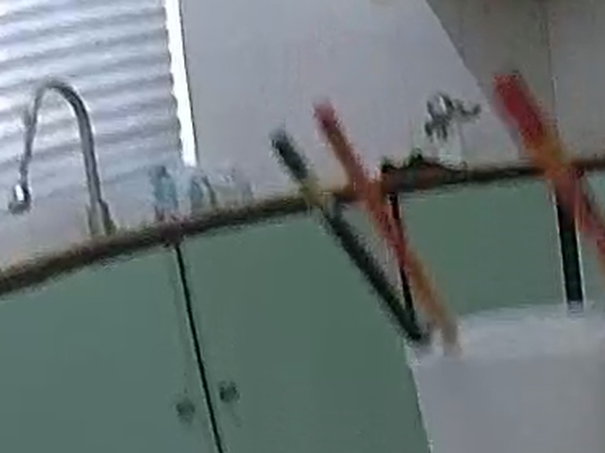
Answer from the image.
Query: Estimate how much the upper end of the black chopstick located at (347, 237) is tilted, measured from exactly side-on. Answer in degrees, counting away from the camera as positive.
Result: 13
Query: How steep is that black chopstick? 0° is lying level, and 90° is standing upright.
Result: 62 deg
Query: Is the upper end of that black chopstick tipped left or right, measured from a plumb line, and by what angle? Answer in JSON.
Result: {"direction": "left", "degrees": 25}
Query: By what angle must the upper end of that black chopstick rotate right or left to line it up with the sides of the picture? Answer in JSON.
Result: {"turn": "right", "degrees": 36}
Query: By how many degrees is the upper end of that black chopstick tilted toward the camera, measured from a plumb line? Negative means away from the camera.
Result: -14
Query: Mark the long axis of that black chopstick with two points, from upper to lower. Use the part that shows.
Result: (272, 133) and (423, 343)
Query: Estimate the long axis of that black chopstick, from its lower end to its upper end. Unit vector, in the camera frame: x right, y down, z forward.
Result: x=-0.56, y=-0.79, z=0.26
